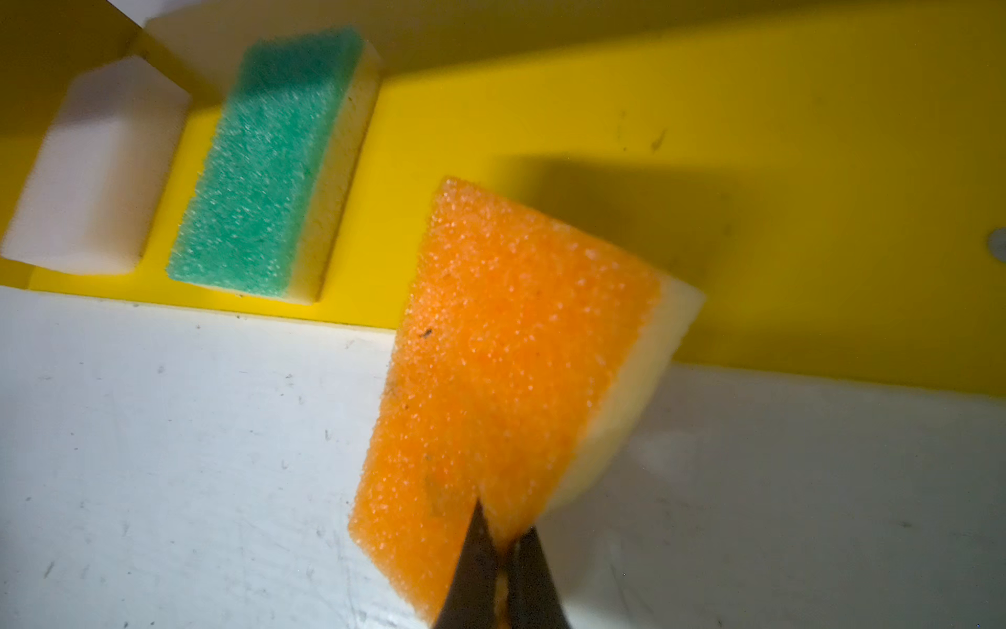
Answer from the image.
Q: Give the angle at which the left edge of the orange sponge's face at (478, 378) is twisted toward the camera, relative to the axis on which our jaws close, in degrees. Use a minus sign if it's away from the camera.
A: -32
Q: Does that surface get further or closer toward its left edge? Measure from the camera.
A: further
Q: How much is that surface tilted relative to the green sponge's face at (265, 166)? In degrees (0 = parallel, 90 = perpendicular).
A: 15 degrees
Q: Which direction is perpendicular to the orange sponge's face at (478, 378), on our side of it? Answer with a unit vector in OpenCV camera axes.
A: x=-0.51, y=-0.09, z=-0.85
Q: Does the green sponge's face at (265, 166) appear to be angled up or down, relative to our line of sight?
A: up
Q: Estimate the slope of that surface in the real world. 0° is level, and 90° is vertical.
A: 1 degree
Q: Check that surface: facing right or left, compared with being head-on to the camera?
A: left
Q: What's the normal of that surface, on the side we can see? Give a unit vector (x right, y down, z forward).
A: x=-0.30, y=-0.21, z=-0.93
